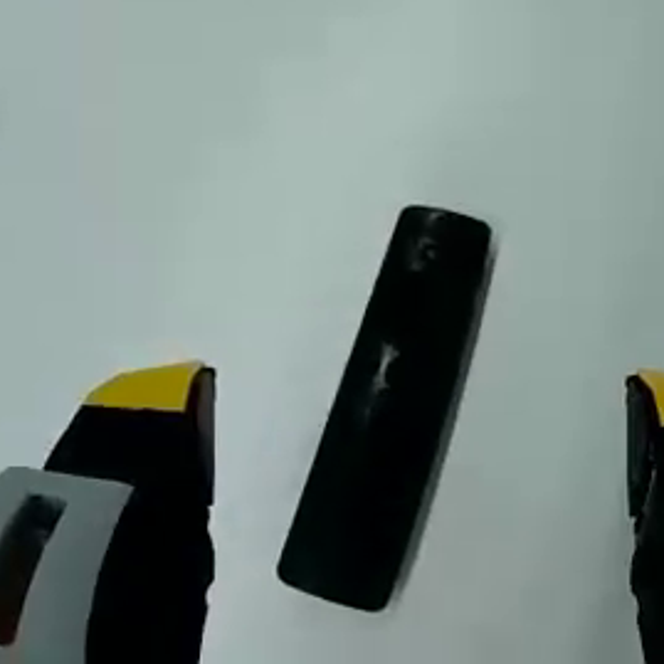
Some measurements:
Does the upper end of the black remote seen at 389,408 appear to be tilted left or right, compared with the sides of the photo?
Right
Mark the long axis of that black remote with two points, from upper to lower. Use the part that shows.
447,211 and 327,599
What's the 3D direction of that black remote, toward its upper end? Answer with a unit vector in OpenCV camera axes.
(0.33, -0.92, 0.20)
